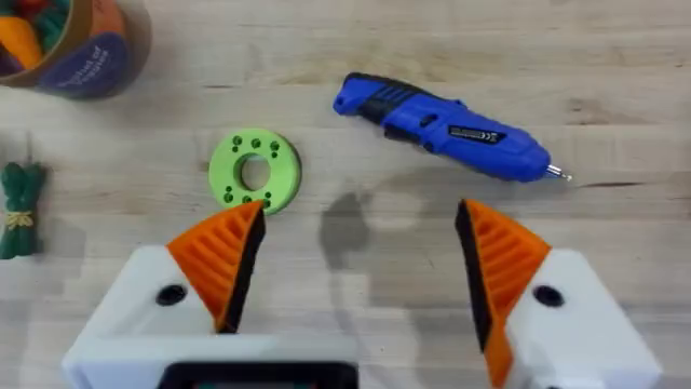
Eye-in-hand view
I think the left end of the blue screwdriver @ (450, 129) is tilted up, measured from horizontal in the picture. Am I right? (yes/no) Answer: Yes.
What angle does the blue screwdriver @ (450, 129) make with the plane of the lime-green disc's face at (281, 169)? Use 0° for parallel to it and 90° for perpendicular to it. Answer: 2°.
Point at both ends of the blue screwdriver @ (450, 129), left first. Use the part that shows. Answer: (341, 84) and (570, 179)
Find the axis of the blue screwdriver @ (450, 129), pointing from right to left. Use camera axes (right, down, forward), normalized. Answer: (-0.90, -0.41, 0.13)
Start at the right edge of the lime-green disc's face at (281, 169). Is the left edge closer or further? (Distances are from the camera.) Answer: Further.
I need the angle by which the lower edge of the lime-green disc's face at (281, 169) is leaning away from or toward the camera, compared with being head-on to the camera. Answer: Toward the camera by 6°.
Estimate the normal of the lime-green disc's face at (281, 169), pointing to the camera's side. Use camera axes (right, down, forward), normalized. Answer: (-0.09, -0.03, -1.00)
